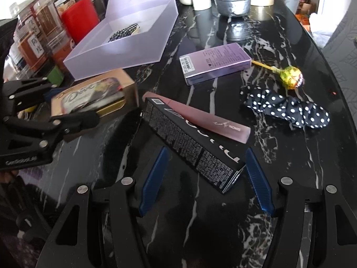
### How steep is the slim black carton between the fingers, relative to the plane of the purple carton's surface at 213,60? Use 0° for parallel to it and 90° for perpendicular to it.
2°

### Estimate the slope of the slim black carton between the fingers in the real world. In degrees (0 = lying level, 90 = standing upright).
3°

